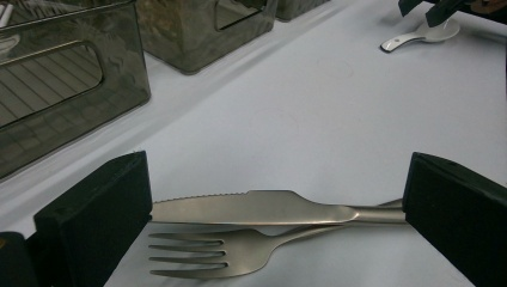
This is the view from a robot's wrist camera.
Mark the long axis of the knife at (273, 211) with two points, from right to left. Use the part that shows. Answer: (405, 214) and (151, 206)
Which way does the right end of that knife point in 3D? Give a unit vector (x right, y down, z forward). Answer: x=0.98, y=0.08, z=0.20
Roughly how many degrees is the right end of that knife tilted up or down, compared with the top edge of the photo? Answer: down by 2°
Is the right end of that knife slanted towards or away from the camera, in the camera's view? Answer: away
